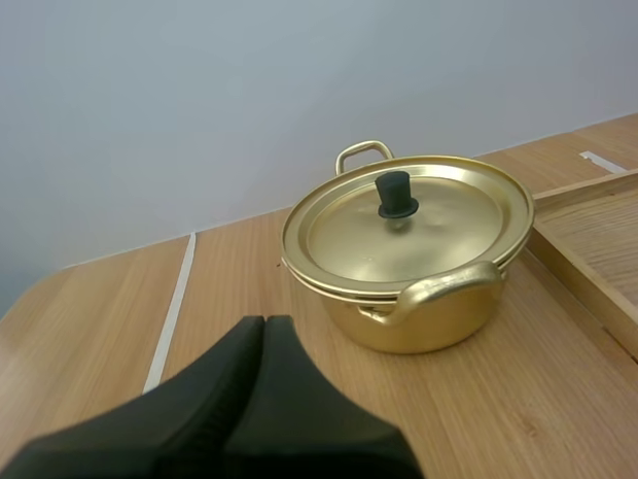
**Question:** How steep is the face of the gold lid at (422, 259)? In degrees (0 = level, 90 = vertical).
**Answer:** 1 degree

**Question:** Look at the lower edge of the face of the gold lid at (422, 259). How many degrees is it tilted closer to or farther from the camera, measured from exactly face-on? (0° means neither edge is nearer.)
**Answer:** closer to the camera by 53 degrees

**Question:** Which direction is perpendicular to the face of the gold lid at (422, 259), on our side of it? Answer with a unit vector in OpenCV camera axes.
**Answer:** [-0.22, -0.82, -0.53]

